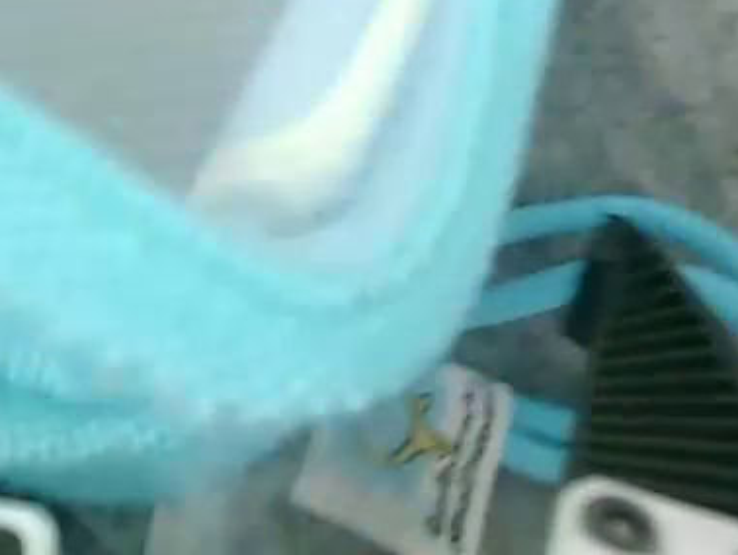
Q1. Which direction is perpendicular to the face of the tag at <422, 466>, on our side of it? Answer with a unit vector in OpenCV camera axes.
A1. x=0.16, y=-0.02, z=-0.99

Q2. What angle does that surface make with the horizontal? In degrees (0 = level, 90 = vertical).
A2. 4 degrees

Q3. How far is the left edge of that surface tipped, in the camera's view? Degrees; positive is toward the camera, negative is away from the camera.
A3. 12

